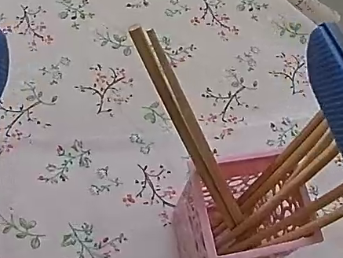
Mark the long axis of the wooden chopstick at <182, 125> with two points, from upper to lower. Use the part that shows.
<134, 27> and <233, 222>
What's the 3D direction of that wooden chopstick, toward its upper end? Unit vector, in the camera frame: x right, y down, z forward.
[-0.38, -0.75, -0.55]
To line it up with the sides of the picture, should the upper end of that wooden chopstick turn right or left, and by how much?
Turn it right by 27 degrees
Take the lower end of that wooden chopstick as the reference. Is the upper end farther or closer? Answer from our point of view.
Closer
